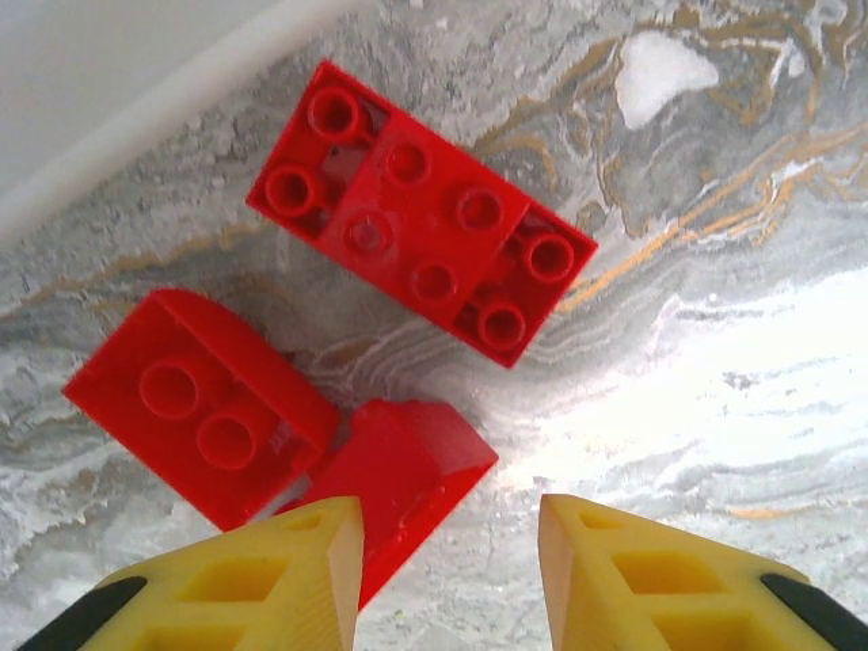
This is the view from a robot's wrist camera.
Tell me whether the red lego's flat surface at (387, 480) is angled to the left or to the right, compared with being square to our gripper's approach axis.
to the left
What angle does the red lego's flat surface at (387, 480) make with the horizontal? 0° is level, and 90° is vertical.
17 deg
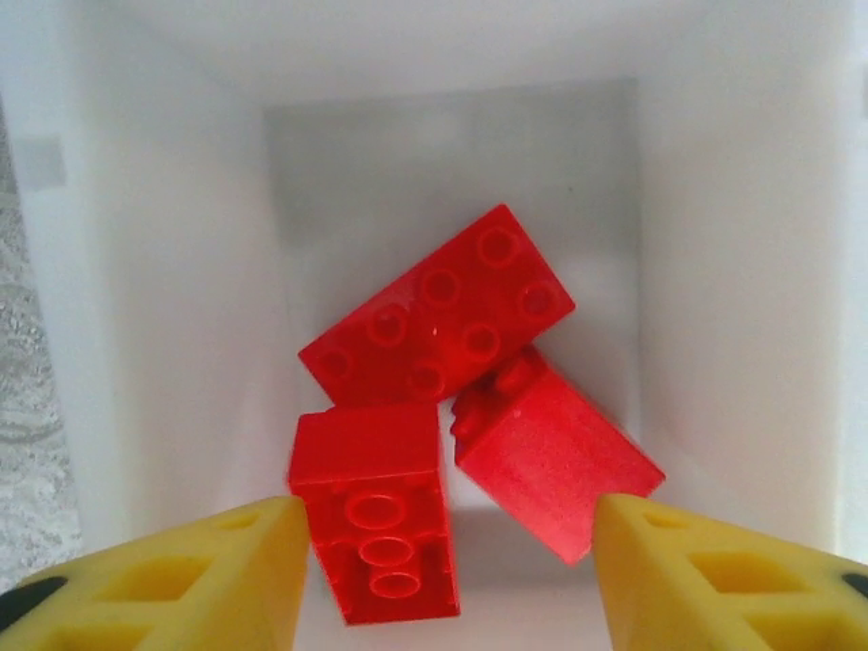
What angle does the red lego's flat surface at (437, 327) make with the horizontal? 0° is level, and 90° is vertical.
3 deg
